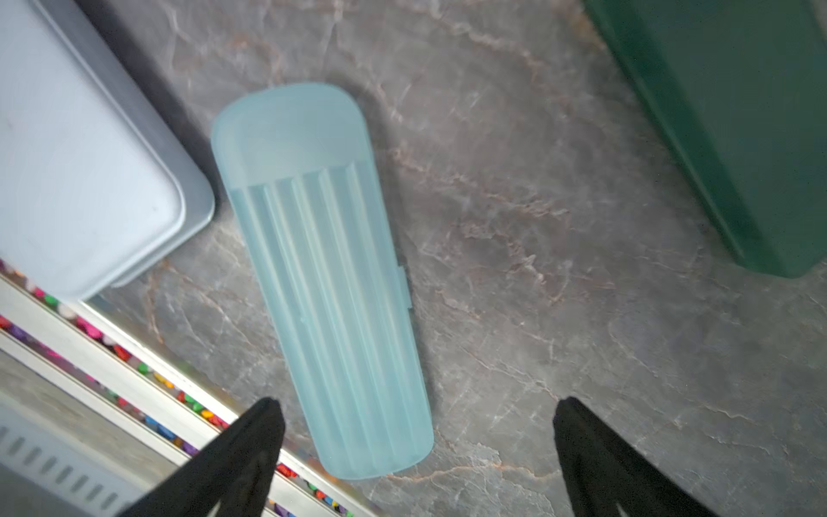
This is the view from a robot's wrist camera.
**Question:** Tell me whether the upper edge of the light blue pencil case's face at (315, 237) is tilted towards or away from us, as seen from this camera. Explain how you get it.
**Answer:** Normal (right, down, forward): (0.11, 0.28, -0.95)
Result: Towards.

